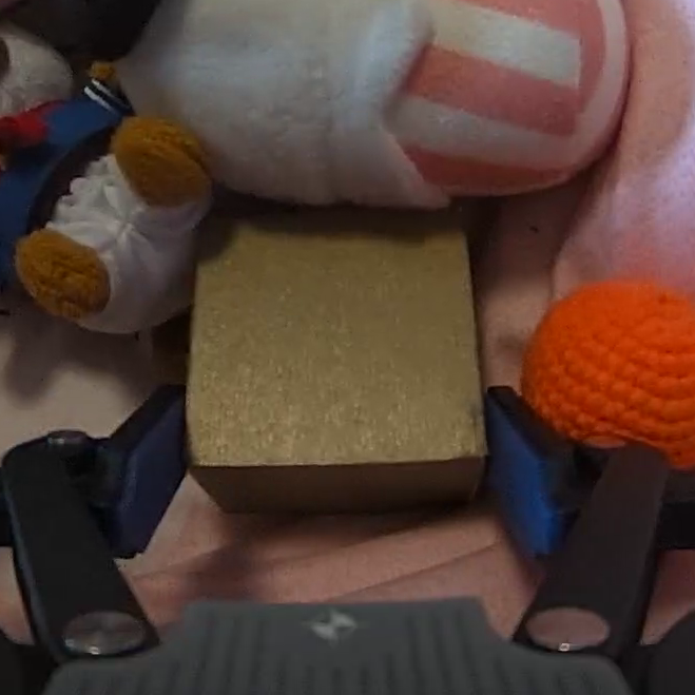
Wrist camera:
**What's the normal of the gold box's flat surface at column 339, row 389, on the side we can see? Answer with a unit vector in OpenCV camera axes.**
(-0.05, -0.41, -0.91)

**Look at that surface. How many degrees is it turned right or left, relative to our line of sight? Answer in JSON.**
{"direction": "left", "degrees": 4}

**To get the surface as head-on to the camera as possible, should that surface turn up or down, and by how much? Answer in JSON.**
{"turn": "down", "degrees": 21}

